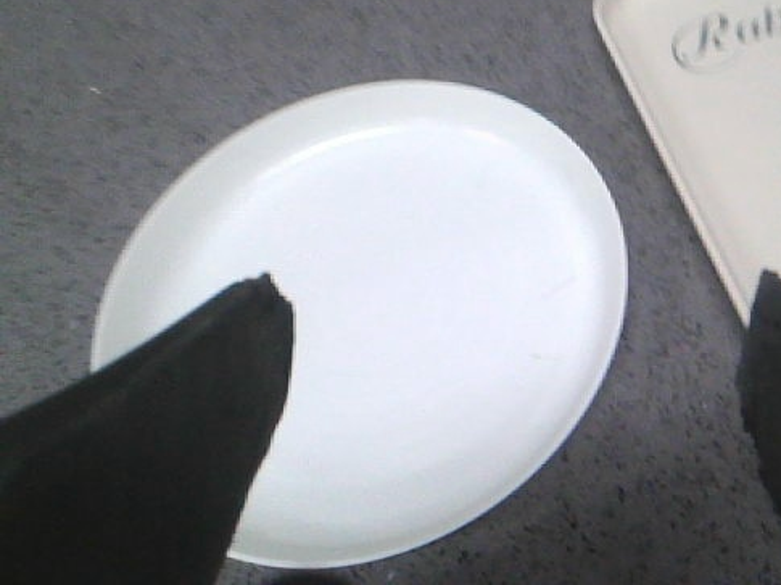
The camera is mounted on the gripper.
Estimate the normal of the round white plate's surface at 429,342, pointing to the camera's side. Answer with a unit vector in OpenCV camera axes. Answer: (-0.26, -0.51, -0.82)
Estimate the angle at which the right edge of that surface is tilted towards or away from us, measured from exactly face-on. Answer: Towards us by 14°
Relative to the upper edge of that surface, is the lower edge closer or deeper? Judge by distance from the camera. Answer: Closer
